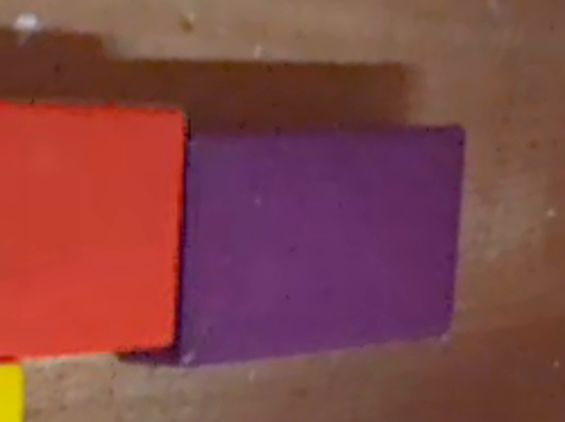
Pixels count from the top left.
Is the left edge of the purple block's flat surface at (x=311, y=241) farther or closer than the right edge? closer
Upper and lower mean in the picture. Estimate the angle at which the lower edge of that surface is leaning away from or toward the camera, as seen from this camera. away from the camera by 3°
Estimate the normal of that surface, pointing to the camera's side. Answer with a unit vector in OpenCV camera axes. [0.76, 0.02, -0.65]
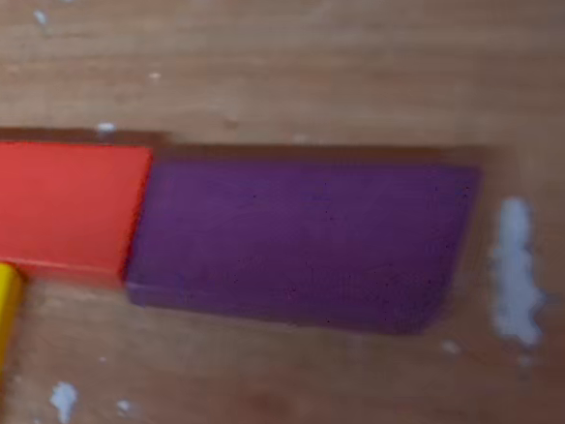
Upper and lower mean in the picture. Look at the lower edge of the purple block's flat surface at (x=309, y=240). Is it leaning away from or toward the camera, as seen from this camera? toward the camera
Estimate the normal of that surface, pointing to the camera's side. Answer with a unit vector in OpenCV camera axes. [0.08, -0.31, -0.95]
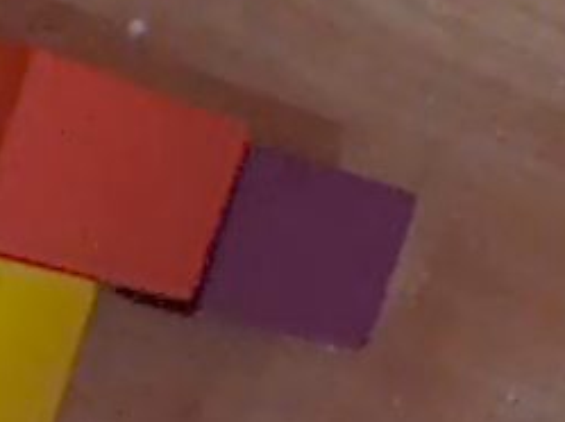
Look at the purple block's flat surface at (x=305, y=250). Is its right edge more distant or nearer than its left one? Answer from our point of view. more distant
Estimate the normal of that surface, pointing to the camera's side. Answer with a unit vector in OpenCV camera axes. [0.86, 0.23, -0.45]
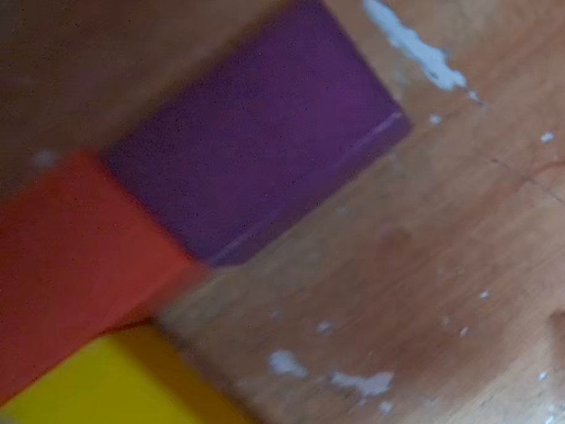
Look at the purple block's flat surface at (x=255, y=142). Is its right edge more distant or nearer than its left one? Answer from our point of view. nearer
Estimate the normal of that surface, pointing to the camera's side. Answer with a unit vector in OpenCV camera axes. [-0.45, -0.05, -0.89]
